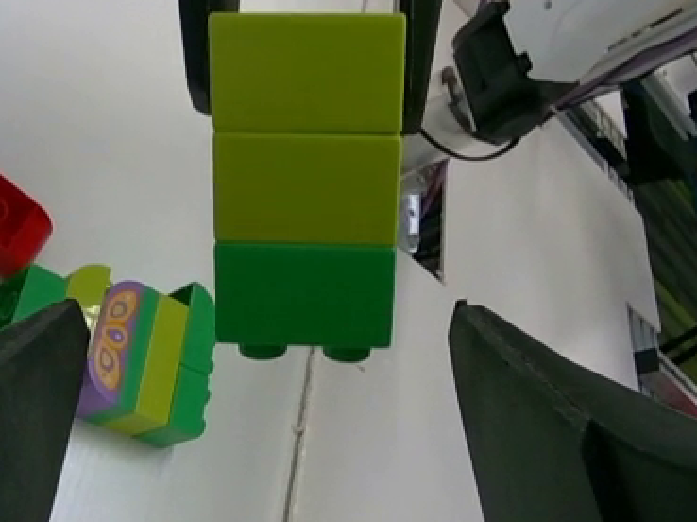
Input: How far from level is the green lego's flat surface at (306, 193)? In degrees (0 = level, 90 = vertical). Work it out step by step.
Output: Normal (right, down, forward): [0.03, 0.31, -0.95]
Up: [0.74, -0.33, -0.58]
Result: 62 degrees.
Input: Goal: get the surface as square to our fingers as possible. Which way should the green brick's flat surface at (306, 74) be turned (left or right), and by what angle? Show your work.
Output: Normal (right, down, forward): [0.03, 0.30, -0.95]
Fingers: [-0.05, -0.79, 0.61]
Result: Turn it 3 degrees right.
